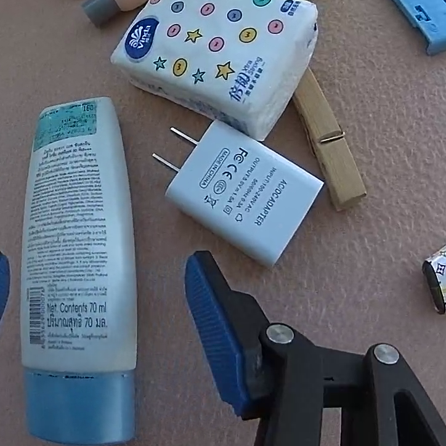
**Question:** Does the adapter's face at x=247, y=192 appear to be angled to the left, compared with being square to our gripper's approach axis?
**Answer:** yes

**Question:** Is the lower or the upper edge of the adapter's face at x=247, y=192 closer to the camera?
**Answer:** the lower edge

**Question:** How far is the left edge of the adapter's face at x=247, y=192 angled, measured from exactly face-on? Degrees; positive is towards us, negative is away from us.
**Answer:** -2

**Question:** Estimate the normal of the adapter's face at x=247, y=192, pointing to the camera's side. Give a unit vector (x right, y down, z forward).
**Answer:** (-0.10, -0.15, -0.98)

